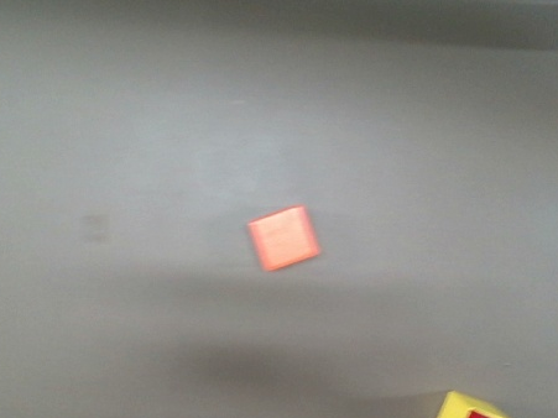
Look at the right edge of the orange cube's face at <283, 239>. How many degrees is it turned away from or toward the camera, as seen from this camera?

4° away

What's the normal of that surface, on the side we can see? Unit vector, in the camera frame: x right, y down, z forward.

(0.06, 0.06, -1.00)

